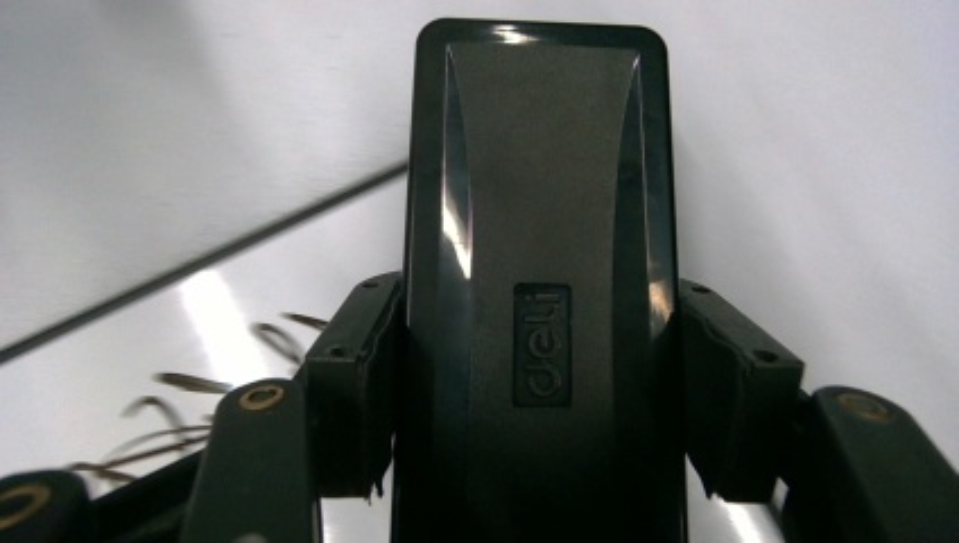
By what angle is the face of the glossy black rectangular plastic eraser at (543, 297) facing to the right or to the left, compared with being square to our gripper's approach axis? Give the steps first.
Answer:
Normal (right, down, forward): (-0.02, -0.15, -0.99)
Fingers: (-0.01, -0.31, 0.95)
Result: 2° to the left
